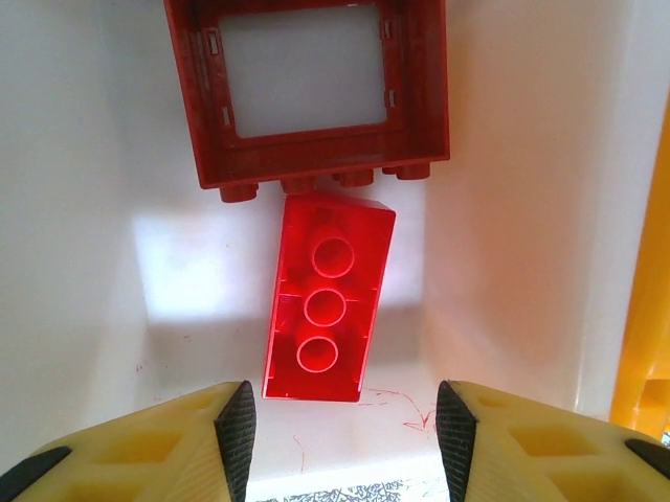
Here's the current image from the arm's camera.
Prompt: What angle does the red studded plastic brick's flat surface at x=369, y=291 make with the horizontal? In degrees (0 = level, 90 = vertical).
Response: 5 degrees

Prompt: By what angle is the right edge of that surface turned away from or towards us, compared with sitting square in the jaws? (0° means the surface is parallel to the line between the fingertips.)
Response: away from us by 5 degrees

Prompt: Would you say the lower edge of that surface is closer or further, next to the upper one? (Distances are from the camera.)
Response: further

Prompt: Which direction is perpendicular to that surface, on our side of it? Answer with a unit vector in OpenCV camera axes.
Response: x=0.07, y=0.24, z=-0.97

